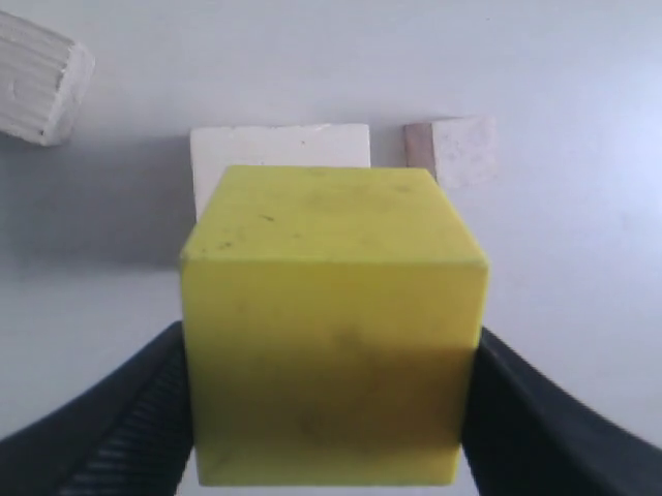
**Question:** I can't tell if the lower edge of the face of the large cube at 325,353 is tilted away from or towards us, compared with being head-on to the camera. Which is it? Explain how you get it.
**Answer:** Normal (right, down, forward): x=0.04, y=0.42, z=-0.91
Result: Away.

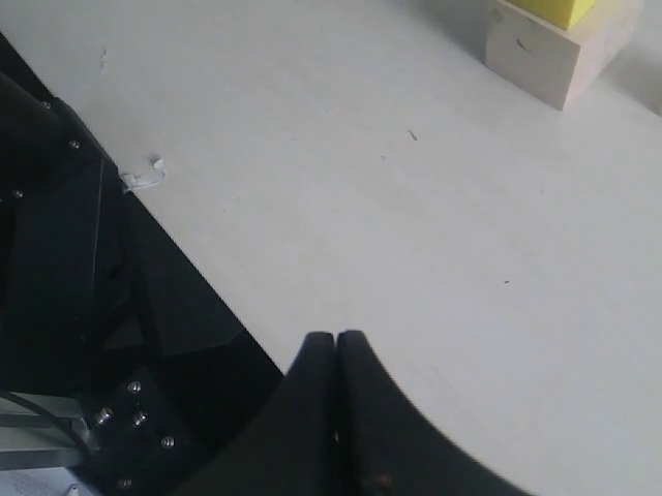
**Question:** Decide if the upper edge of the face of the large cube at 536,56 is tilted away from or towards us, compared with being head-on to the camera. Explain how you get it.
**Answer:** Normal (right, down, forward): x=-0.72, y=0.69, z=-0.08
Result: Towards.

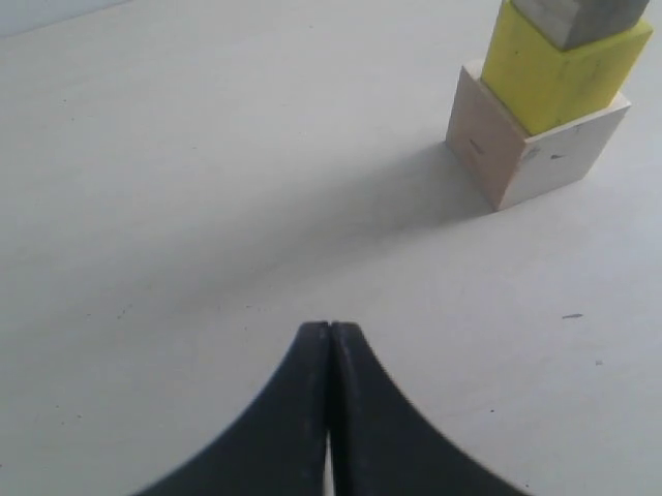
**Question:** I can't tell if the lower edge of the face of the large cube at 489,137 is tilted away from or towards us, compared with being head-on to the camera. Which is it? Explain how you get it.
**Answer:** Normal (right, down, forward): x=-0.92, y=0.37, z=-0.16
Result: Away.

